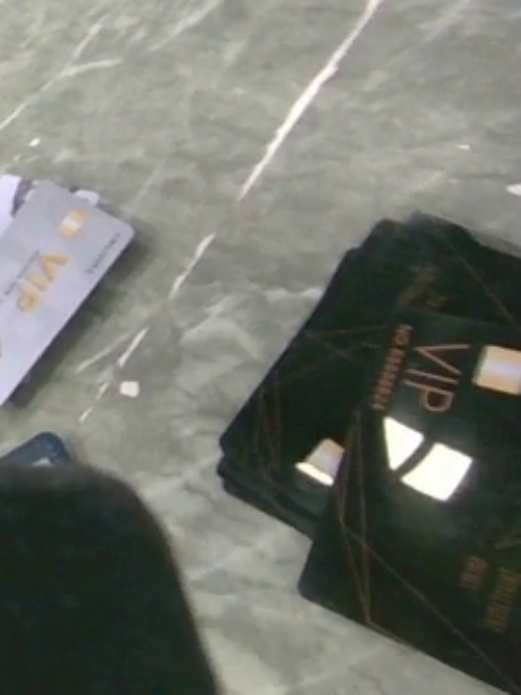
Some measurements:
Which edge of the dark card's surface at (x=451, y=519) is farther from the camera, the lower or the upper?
the upper edge
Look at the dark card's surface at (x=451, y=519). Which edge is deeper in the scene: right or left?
the left edge
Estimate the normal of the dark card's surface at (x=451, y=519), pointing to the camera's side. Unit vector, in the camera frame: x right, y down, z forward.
(-0.36, -0.28, -0.89)
